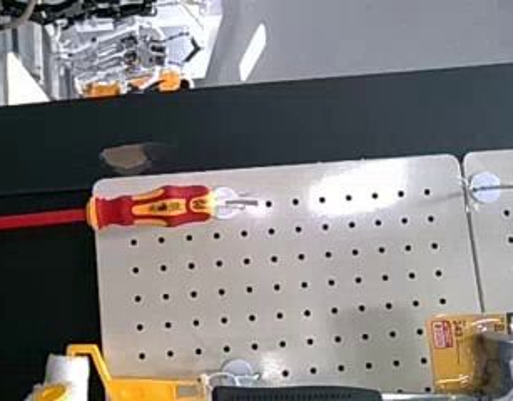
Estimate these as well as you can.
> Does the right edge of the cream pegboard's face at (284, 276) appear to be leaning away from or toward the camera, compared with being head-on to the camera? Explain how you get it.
Normal (right, down, forward): x=0.23, y=-0.13, z=-0.97
Result: Away
